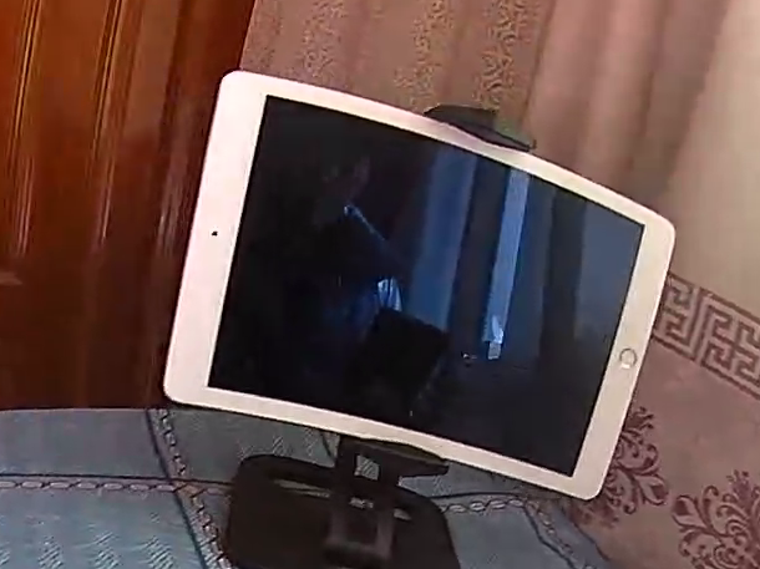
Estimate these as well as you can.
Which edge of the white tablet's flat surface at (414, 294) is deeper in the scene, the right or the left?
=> The right edge
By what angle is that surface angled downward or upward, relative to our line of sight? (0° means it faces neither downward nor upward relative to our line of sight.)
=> Downward by 3 degrees
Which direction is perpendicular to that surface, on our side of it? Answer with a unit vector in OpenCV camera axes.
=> [0.24, 0.04, -0.97]
